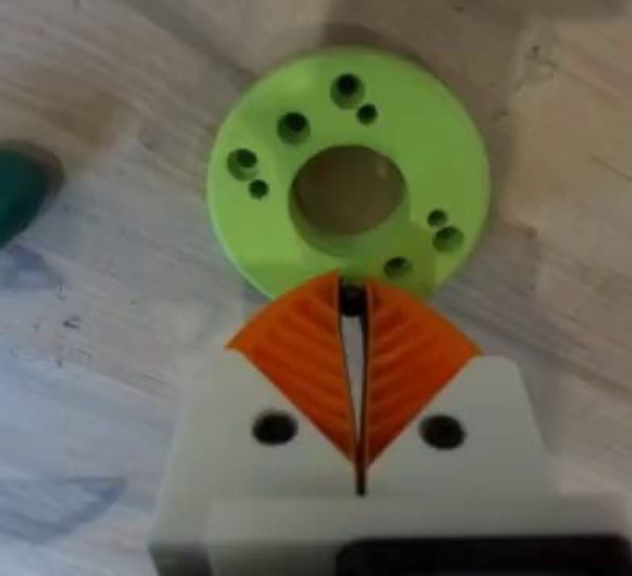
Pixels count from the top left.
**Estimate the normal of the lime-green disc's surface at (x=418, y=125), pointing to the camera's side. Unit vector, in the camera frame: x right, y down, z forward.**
[-0.03, 0.44, -0.90]

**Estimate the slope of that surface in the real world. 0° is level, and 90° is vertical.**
3 degrees

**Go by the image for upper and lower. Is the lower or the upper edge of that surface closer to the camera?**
upper

